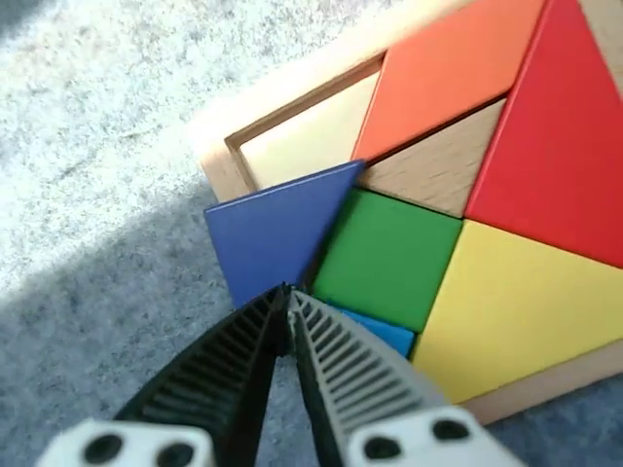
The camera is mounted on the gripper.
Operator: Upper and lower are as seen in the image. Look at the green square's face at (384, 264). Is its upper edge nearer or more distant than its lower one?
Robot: Nearer
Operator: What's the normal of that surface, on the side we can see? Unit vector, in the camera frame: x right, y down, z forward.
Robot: [-0.12, 0.12, -0.99]
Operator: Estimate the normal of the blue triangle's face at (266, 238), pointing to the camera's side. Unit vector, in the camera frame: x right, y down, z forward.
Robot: [-0.17, 0.23, -0.96]
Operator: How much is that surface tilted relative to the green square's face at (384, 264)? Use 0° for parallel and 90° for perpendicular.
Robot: 7°
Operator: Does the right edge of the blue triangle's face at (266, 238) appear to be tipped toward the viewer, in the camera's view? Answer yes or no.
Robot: Yes
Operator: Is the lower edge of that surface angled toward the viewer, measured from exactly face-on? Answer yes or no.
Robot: No
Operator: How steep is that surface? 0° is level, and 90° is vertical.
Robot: 7°
